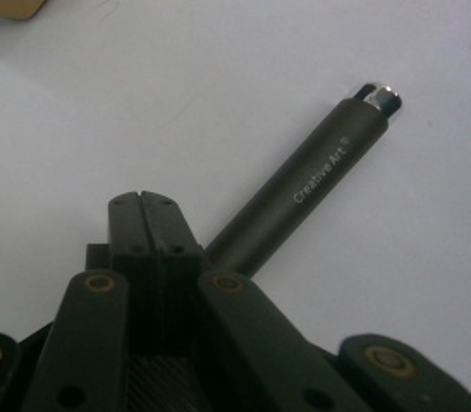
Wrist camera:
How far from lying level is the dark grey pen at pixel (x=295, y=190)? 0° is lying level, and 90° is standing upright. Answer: 5°
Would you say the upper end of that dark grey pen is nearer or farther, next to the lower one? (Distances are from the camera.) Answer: farther
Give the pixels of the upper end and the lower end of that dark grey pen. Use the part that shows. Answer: (x=389, y=88) and (x=218, y=274)
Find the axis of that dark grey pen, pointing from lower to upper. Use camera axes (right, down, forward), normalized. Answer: x=0.64, y=-0.74, z=0.21
